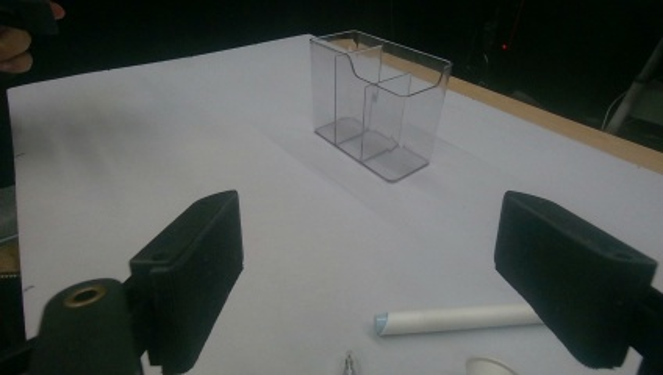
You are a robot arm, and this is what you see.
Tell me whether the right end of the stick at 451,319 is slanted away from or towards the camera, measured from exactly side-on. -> away from the camera
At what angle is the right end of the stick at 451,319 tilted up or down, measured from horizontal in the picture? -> up by 4 degrees
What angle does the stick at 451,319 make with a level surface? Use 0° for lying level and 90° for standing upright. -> 1 degree
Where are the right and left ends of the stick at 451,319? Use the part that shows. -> 539,313 and 374,325
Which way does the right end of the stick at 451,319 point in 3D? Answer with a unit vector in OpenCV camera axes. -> [0.99, -0.03, 0.11]
